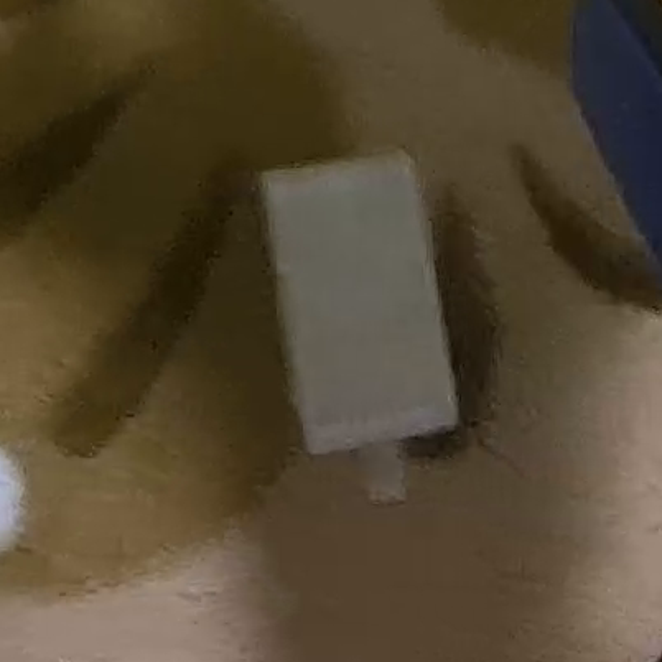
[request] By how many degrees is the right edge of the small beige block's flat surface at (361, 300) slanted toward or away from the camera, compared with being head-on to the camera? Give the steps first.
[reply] Normal (right, down, forward): [0.09, 0.10, -0.99]
Result: away from the camera by 7°
